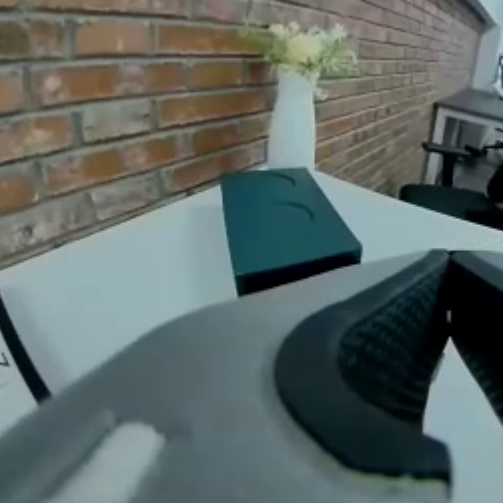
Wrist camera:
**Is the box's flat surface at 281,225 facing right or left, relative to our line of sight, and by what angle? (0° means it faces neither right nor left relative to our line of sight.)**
2 degrees left

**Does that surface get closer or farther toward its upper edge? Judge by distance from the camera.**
farther

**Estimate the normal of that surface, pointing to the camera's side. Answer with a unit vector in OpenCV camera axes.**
x=-0.08, y=-0.77, z=-0.63

